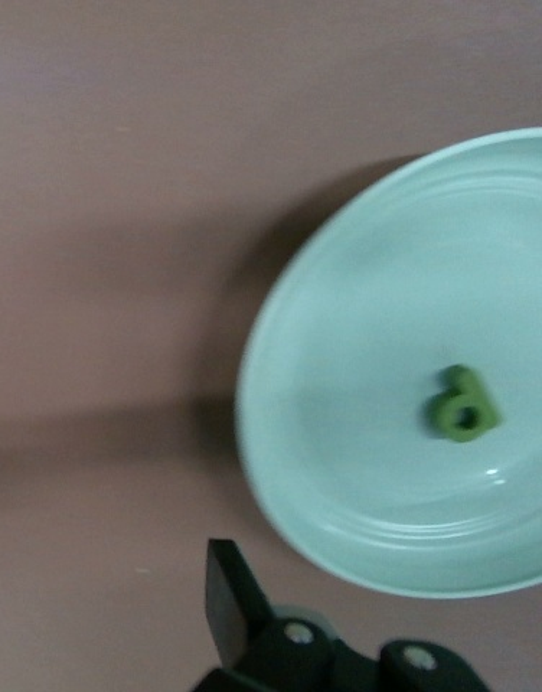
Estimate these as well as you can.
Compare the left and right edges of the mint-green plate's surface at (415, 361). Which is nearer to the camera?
Left
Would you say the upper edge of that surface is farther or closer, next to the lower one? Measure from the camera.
Closer
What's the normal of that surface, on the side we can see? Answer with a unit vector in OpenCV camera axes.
(0.31, 0.30, -0.90)
